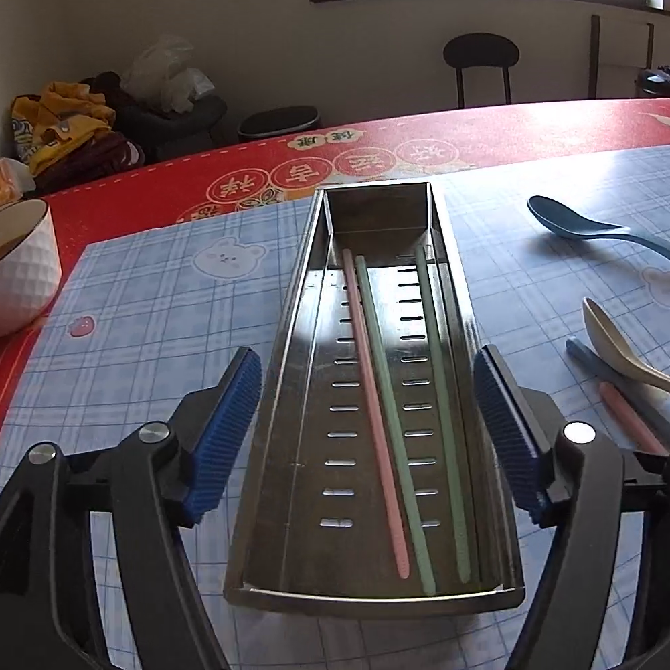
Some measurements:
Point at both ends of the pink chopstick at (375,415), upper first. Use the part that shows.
(345,249) and (406,578)
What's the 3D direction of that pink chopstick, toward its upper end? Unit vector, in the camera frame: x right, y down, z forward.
(-0.08, -0.72, 0.69)
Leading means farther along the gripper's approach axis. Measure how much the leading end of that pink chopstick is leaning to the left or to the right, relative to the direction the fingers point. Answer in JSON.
{"direction": "left", "degrees": 8}
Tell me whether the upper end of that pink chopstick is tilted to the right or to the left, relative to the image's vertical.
left
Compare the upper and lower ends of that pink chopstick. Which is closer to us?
the lower end
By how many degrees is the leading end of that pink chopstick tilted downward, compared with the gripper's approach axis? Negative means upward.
-18
